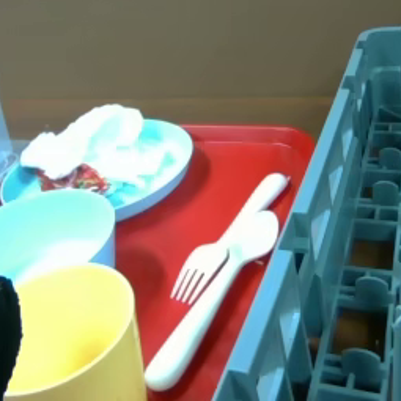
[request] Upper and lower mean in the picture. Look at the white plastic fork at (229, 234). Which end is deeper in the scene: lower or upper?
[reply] upper
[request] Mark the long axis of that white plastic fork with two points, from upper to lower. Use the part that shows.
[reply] (282, 172) and (173, 299)
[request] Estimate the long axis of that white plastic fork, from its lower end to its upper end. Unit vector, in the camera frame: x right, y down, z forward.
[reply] [0.55, -0.54, 0.64]
